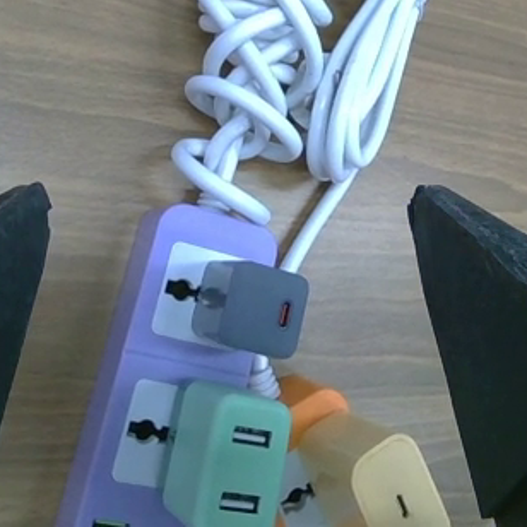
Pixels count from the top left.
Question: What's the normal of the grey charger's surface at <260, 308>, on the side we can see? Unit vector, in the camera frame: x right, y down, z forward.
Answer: x=0.29, y=0.06, z=-0.96

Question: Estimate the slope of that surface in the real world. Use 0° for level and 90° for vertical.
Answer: 6 degrees

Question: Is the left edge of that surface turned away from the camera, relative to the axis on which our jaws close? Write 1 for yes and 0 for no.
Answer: 0

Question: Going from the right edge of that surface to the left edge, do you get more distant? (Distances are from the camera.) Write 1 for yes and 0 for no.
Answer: 0

